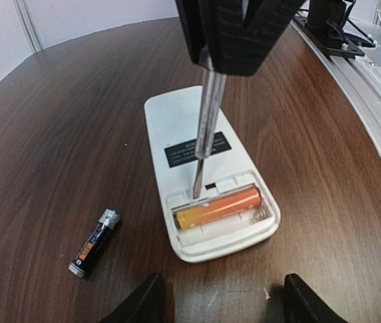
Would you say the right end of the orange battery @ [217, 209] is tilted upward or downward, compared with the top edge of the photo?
upward
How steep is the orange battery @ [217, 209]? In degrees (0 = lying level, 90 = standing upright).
2°
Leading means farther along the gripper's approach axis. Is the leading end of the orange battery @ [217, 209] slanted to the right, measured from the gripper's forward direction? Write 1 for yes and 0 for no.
1
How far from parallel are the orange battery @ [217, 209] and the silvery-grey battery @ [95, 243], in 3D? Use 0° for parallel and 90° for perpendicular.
47°
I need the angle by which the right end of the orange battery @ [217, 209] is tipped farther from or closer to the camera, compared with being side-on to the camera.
9° farther from the camera
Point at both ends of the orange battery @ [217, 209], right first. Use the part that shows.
[260, 194] and [175, 223]
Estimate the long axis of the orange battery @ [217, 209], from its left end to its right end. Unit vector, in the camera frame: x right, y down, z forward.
(0.95, -0.28, 0.11)
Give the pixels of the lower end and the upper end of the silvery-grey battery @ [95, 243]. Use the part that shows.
[76, 275] and [115, 211]
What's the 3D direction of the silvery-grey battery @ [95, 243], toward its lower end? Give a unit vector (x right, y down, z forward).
(-0.44, 0.72, -0.53)
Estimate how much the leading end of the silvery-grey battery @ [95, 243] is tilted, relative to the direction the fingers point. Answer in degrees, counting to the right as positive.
23
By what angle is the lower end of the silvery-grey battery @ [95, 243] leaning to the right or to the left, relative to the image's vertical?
31° to the left
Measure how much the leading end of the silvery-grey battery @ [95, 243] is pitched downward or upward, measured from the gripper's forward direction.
28° upward
